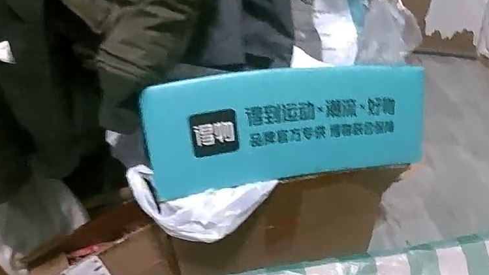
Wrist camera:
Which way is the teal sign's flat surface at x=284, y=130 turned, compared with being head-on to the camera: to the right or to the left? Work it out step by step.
Normal (right, down, forward): [0.22, 0.26, -0.94]
Result: right
